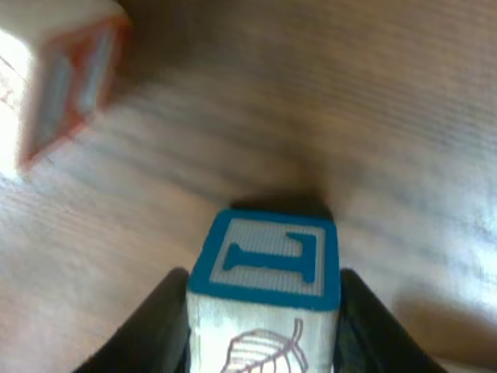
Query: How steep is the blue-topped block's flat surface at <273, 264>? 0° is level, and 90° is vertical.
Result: 86°
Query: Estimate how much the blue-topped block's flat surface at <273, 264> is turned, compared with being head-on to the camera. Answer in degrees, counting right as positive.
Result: 6
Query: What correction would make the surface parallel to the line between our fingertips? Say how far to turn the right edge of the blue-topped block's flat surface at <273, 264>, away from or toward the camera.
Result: turn it 2° toward the camera
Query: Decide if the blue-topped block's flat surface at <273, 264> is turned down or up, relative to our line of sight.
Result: up
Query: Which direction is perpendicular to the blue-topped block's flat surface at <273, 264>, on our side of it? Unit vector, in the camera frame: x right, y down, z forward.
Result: (0.04, -0.89, -0.46)
